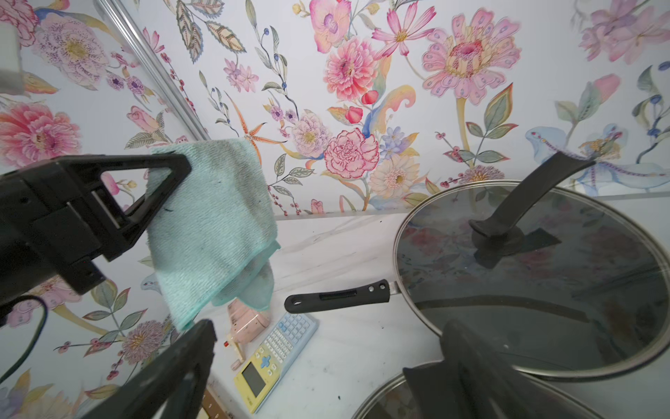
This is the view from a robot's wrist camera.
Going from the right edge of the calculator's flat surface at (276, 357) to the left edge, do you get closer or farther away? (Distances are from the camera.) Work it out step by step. Normal (right, down, forward): x=-0.37, y=-0.72, z=-0.59
Result: Farther away
